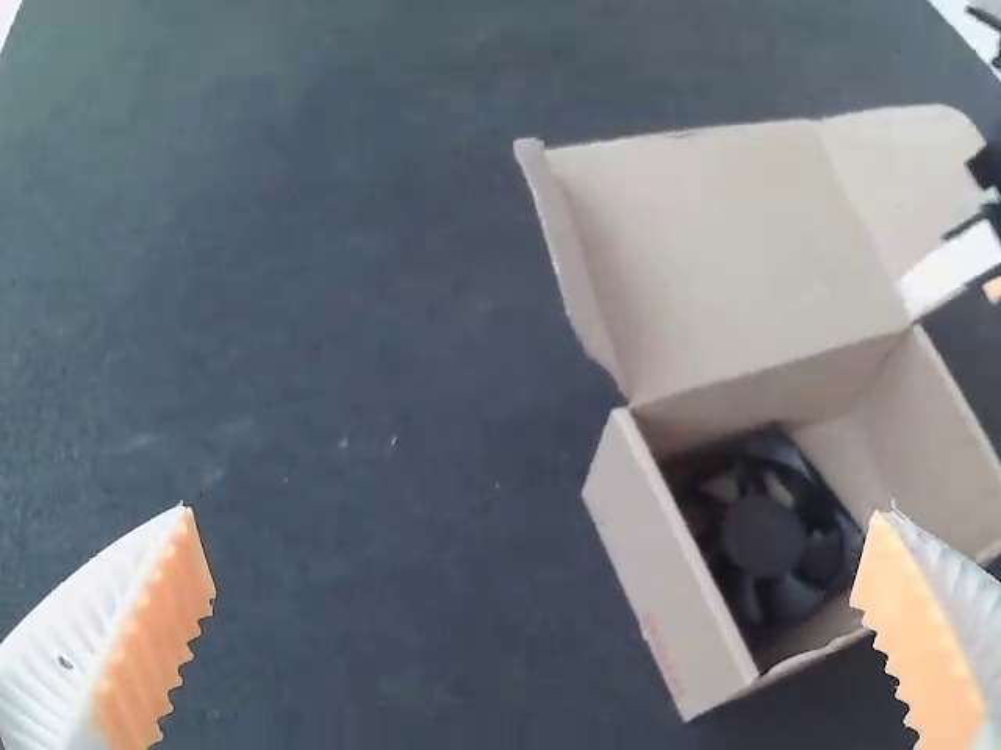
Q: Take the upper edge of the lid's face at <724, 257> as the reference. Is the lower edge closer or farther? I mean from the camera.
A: closer
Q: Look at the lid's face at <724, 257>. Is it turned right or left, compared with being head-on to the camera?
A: right
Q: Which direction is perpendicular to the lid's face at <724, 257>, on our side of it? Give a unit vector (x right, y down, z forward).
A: x=0.18, y=-0.36, z=-0.92
